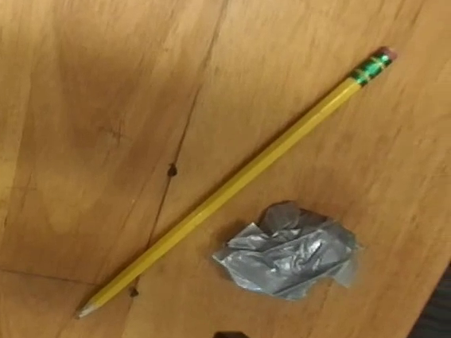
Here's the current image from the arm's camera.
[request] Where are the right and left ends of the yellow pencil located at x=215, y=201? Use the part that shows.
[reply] x=392, y=50 and x=77, y=318
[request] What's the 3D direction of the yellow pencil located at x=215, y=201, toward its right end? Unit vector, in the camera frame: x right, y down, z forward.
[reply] (0.73, -0.69, 0.02)
